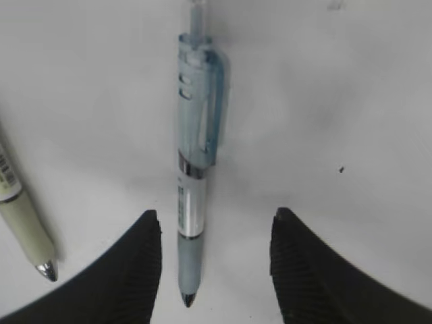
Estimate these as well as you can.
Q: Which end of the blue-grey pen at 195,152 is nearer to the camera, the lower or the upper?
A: upper
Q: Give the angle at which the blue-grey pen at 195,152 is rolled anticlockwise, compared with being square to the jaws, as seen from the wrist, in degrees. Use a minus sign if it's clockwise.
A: -4
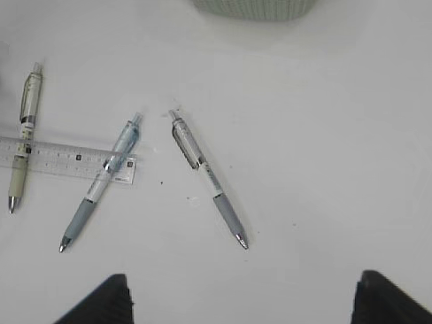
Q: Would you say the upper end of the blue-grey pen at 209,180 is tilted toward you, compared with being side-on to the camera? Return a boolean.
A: false
